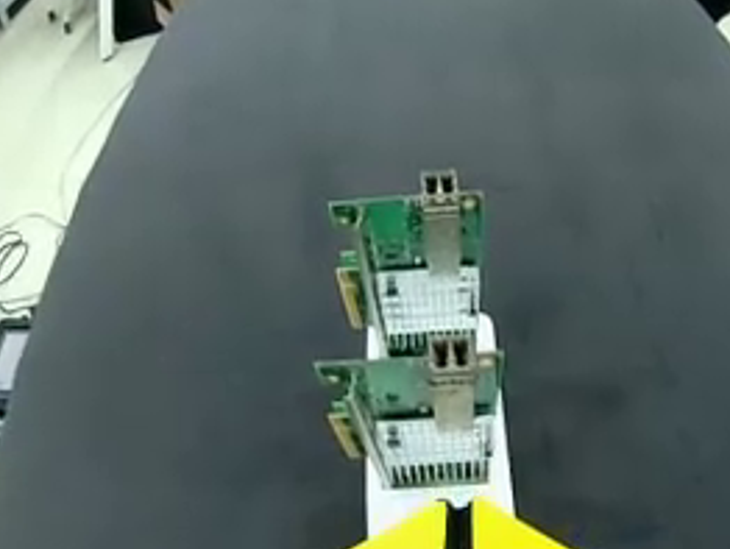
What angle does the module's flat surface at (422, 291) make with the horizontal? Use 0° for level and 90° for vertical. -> 87°
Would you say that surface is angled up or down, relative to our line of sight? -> Down
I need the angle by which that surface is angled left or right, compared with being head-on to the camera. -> Left by 3°
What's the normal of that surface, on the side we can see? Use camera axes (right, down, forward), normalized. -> [-0.09, 0.76, -0.64]
